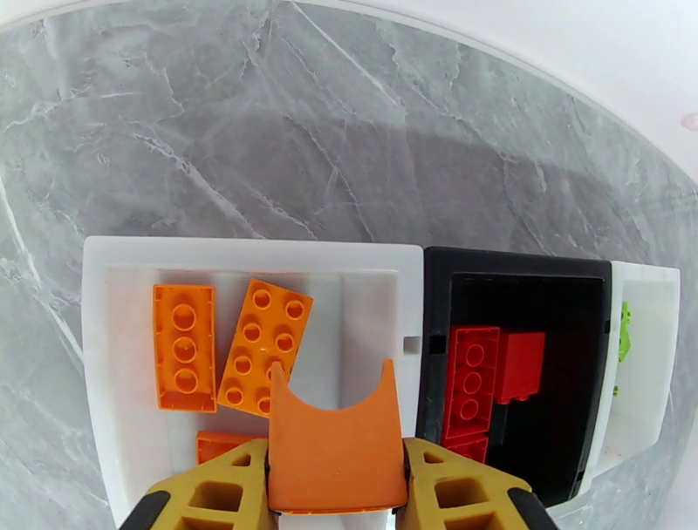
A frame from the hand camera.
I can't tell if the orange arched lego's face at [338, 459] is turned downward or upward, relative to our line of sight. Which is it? up
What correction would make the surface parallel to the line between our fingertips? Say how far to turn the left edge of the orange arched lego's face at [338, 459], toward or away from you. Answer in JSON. {"turn": "away", "degrees": 2}
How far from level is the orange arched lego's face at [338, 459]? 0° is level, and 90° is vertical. 41°
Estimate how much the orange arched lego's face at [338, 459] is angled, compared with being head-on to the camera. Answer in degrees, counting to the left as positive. -3
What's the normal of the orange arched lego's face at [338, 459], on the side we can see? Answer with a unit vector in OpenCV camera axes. [0.07, -0.67, -0.74]
